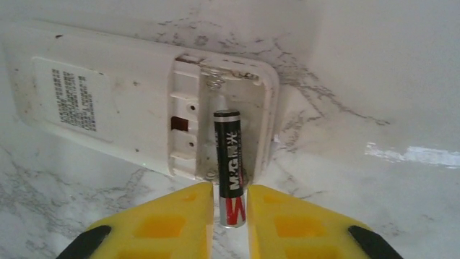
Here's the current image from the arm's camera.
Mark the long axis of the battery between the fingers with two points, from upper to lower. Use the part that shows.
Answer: (226, 109) and (235, 227)
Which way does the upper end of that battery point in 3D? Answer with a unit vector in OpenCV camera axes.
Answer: x=-0.07, y=-0.96, z=-0.27
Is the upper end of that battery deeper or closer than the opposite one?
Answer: Closer
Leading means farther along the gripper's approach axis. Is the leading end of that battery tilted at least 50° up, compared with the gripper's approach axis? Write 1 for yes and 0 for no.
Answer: 1
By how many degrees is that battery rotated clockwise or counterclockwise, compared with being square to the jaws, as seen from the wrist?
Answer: Counterclockwise by 5°
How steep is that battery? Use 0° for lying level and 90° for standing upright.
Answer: 10°
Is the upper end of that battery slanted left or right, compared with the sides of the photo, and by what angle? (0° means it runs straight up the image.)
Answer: Left by 4°
